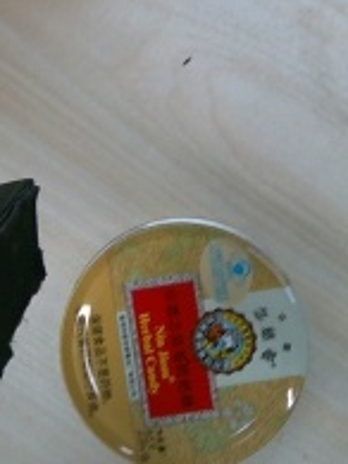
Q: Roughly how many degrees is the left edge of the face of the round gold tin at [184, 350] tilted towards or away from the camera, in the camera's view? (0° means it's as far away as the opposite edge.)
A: Towards the camera by 1 degree
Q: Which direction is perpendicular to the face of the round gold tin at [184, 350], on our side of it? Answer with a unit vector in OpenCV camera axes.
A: [0.00, 0.02, -1.00]
